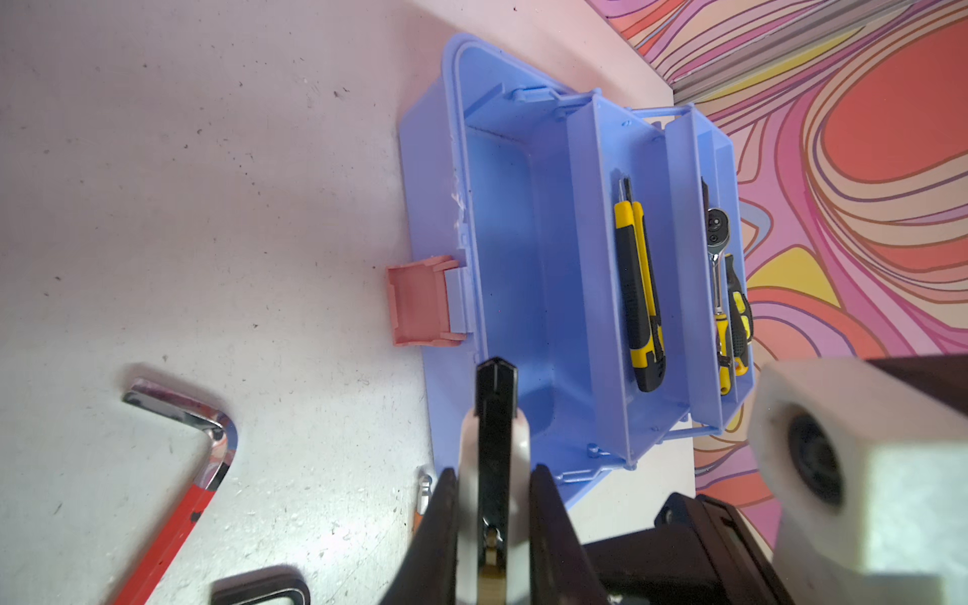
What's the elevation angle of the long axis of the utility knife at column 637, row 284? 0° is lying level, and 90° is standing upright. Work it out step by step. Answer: Ends: upper column 623, row 178; lower column 652, row 392
Axis, lower to upper (right, down, forward): (-0.15, -0.99, -0.03)
Up: (0.65, -0.04, -0.76)
Result: 2°.
